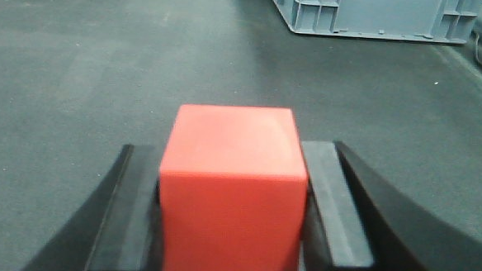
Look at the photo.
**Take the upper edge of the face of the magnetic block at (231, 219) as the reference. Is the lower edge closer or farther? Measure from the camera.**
Farther.

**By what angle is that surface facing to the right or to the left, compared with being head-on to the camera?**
To the right by 1 deg.

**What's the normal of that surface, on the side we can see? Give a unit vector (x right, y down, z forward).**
x=0.04, y=0.55, z=-0.84

